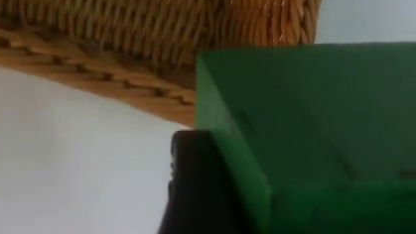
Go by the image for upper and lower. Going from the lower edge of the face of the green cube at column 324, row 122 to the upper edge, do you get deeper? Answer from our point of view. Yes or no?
Yes.
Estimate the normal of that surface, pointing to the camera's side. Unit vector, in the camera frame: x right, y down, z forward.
[-0.10, -0.84, -0.54]
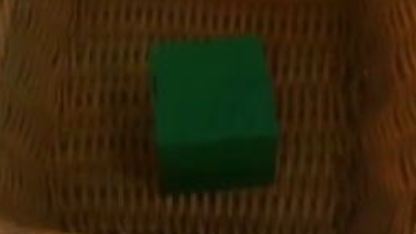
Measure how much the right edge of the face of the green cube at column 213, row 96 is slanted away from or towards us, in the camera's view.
0°.
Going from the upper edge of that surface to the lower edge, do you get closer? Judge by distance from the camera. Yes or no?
Yes.
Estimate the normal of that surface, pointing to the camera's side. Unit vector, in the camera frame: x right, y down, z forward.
[0.00, -0.47, -0.88]
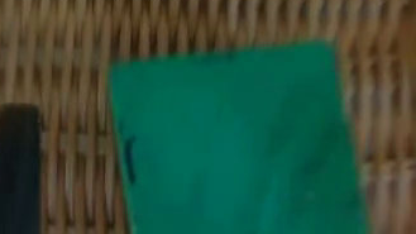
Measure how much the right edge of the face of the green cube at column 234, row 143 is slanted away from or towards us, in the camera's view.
8° away from us.
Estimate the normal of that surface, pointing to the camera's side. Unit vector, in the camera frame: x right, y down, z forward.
[0.11, -0.04, -0.99]
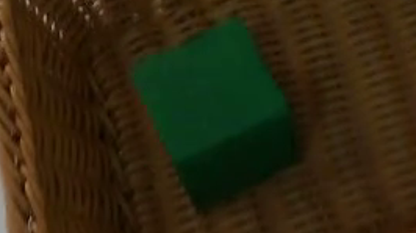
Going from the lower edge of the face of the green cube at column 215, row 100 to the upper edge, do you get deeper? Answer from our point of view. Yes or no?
Yes.
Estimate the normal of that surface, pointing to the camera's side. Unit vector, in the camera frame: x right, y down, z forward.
[-0.18, -0.46, -0.87]
